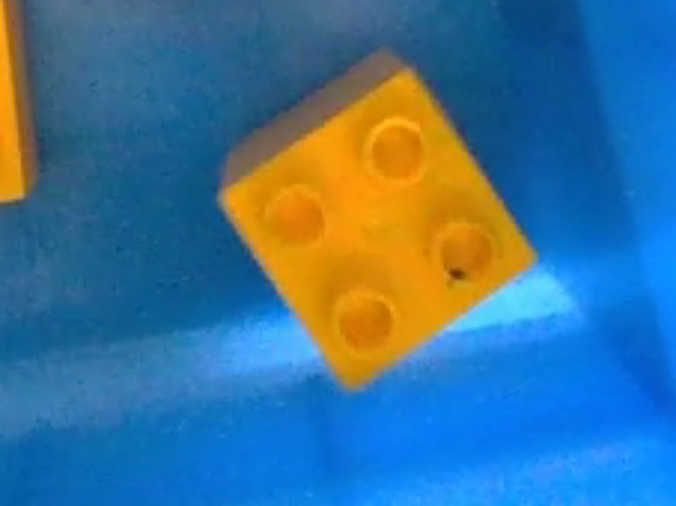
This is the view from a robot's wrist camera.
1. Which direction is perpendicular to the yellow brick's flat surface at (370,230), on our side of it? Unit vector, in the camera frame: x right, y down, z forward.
(0.03, 0.22, -0.97)
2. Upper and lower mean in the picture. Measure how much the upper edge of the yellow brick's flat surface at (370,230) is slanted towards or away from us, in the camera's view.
towards by 12 degrees
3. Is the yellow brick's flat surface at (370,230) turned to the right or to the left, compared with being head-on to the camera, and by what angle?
right by 3 degrees
